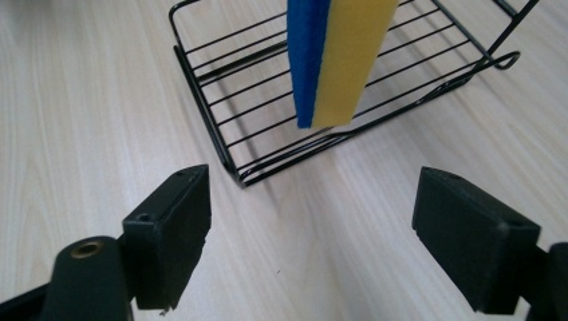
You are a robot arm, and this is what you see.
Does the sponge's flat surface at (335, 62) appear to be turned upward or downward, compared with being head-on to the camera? down
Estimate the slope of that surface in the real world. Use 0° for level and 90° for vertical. 88 deg
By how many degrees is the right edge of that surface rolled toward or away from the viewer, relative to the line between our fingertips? away by 2 deg
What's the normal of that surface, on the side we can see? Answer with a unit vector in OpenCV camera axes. x=0.03, y=0.91, z=-0.41
